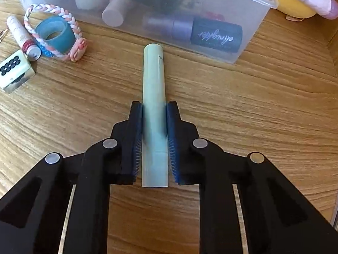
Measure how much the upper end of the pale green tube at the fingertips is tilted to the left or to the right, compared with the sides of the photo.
To the left by 1 deg.
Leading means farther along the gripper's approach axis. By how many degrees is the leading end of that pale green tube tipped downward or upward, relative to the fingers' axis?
Upward by 38 deg.
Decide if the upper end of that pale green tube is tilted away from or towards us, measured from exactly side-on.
Away from us.
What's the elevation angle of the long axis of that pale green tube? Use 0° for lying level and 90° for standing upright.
0 deg.
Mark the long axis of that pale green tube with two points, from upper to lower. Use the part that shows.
column 152, row 43 and column 155, row 187
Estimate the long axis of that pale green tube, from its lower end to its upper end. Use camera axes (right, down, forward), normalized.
(-0.05, -0.95, 0.30)
